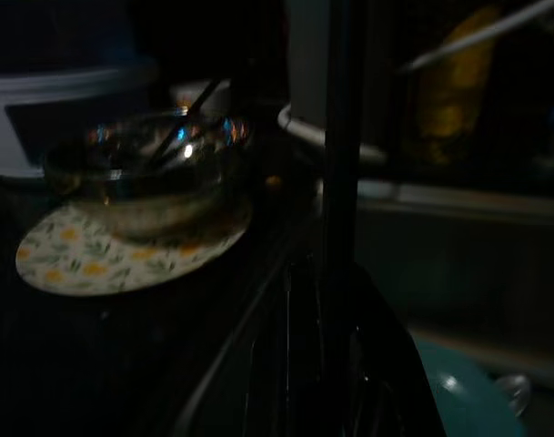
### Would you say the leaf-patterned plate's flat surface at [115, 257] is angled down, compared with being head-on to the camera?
no

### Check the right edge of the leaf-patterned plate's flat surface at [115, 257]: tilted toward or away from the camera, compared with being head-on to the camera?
toward

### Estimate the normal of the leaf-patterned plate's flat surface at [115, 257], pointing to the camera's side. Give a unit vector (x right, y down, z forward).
(-0.10, -0.85, -0.52)

